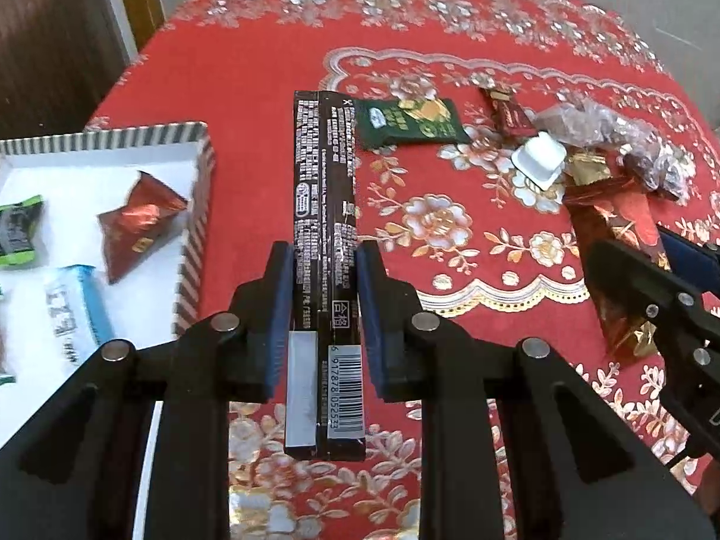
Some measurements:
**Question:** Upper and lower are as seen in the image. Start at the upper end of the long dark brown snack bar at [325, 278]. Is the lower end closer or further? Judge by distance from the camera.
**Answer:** closer

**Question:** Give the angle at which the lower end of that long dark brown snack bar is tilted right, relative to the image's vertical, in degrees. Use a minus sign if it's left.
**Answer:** 1

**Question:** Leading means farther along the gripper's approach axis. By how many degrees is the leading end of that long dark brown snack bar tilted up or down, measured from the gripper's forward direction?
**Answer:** up by 44 degrees

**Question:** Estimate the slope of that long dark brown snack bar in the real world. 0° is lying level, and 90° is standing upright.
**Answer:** 10 degrees

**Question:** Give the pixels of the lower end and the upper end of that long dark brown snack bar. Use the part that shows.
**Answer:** [328, 461] and [321, 91]

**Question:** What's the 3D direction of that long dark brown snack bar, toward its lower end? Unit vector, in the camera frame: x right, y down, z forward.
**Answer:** [0.05, 0.97, -0.23]

